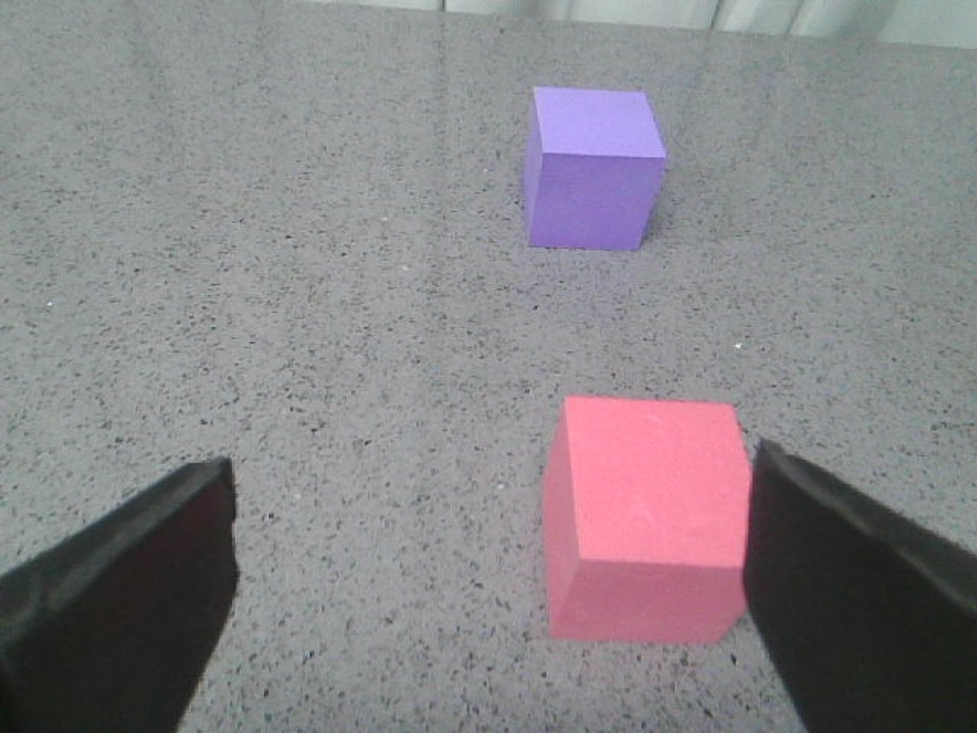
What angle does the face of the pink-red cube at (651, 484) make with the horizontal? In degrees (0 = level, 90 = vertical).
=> 0°
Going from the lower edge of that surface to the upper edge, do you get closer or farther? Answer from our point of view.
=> farther
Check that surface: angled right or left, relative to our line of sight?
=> right
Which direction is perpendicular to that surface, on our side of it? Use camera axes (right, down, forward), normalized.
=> x=0.08, y=-0.64, z=-0.77
